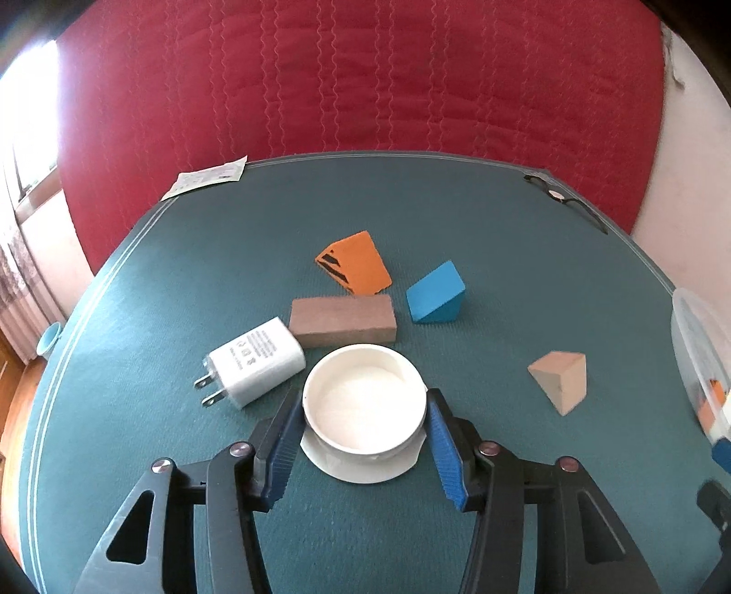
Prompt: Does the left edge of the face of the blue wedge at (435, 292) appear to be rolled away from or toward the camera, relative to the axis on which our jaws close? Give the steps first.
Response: Normal (right, down, forward): (-0.69, -0.48, -0.54)
Line between the fingertips: (1.00, 0.01, 0.01)
Result: away from the camera

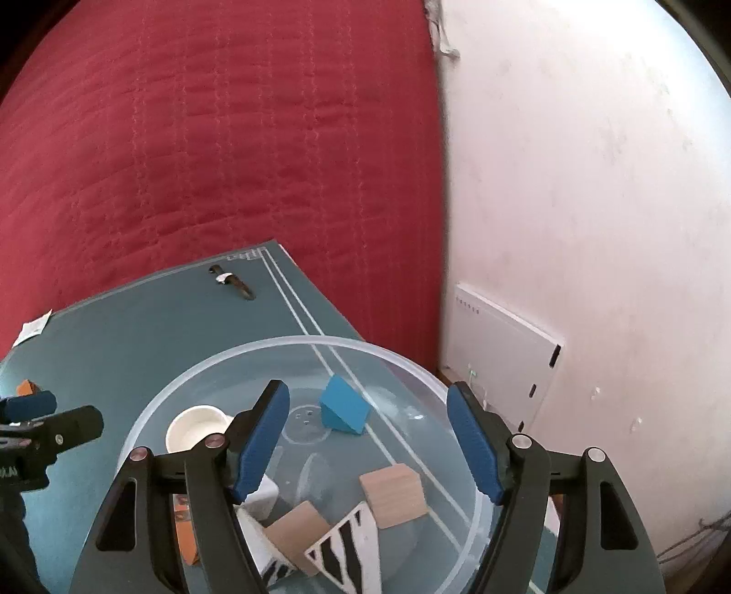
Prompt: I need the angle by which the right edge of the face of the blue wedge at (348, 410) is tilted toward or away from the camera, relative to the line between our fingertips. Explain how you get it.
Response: Normal (right, down, forward): (0.64, -0.46, -0.61)
Line between the fingertips: (1.00, 0.00, 0.00)
Result: 40° away from the camera

